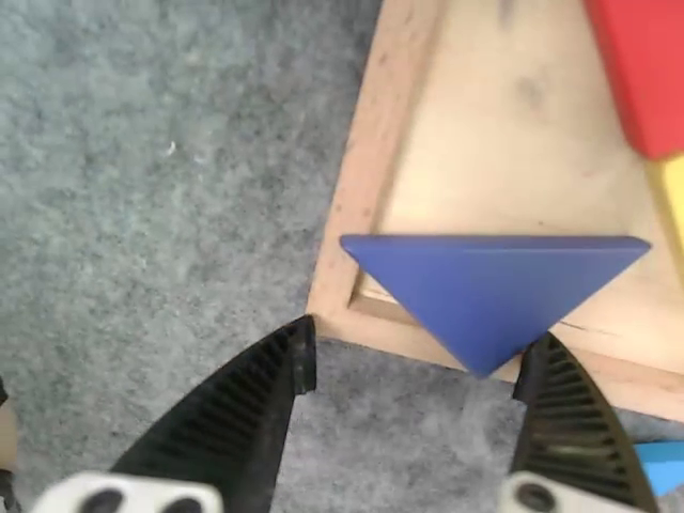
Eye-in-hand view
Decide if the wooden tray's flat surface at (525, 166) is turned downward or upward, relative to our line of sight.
Down
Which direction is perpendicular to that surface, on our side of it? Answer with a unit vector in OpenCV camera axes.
[-0.07, 0.47, -0.88]
